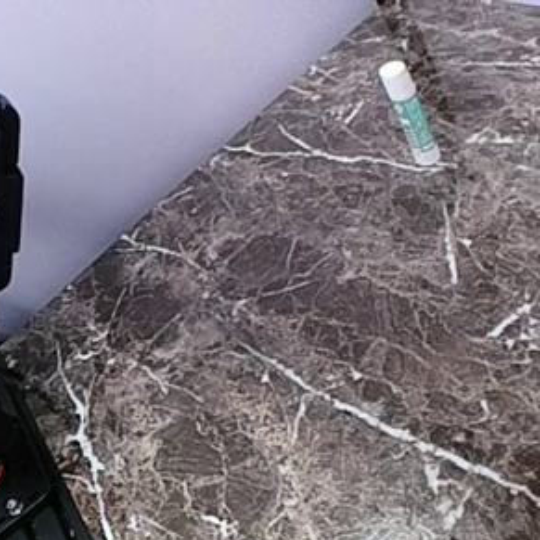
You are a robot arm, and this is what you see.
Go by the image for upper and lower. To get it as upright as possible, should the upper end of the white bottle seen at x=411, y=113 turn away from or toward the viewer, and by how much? Turn it toward the viewer by 1 deg
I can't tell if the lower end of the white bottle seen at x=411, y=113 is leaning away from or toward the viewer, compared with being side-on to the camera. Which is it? Away
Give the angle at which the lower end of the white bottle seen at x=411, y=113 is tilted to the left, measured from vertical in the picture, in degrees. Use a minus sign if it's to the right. -22
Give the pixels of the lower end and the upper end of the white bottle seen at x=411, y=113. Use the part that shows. x=430, y=165 and x=389, y=61
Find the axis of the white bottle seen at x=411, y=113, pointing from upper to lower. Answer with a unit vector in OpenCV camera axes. (0.39, 0.70, 0.59)
